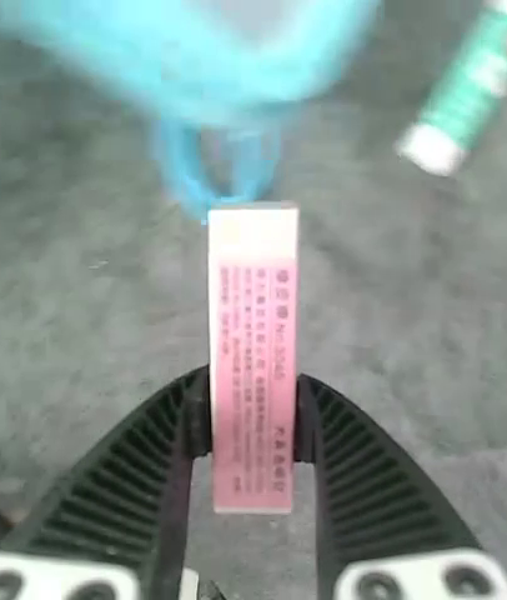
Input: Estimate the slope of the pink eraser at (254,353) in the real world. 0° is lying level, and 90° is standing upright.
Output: 5°
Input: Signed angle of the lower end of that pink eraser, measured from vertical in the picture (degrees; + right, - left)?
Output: 0
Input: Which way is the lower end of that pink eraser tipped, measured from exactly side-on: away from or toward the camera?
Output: Away
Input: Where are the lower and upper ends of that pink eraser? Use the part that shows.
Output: (254,513) and (254,202)
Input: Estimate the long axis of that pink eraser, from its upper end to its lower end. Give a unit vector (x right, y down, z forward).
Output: [0.00, 0.98, 0.20]
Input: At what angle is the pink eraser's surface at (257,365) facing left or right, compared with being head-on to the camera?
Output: Right by 1°
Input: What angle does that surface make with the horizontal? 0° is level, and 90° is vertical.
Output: 4°
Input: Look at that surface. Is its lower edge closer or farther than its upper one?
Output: Farther
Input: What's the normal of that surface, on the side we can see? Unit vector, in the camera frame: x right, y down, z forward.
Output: [0.02, 0.21, -0.98]
